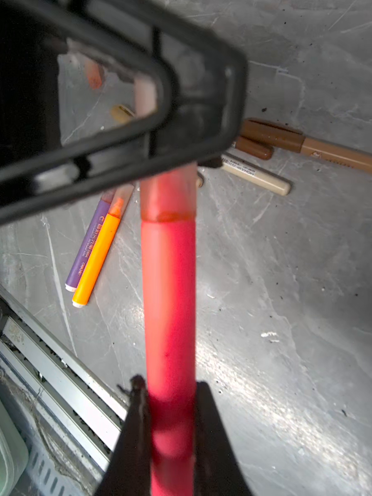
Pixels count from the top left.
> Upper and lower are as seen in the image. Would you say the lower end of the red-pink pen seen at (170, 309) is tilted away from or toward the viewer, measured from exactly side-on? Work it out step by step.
Ends: lower (174, 495); upper (167, 163)
Axis, upper to lower (right, down, forward): [0.01, 0.98, 0.19]
Result: away
